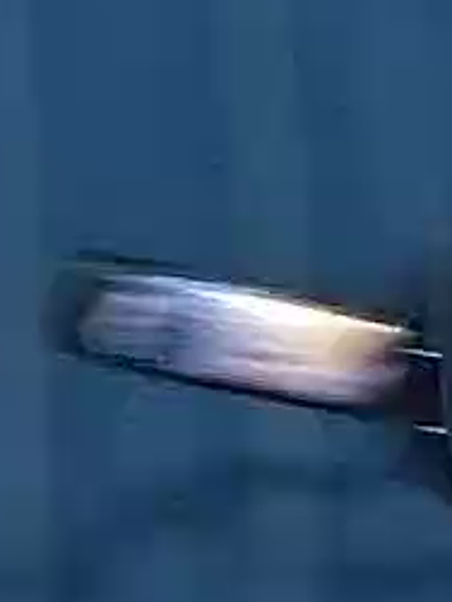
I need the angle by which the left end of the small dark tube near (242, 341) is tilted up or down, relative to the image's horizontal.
10° up.

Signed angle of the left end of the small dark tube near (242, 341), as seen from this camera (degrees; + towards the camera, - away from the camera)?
2

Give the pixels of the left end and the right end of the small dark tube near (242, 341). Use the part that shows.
(78, 310) and (406, 369)

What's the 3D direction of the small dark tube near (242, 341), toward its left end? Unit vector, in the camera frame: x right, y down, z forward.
x=-0.98, y=-0.20, z=-0.02

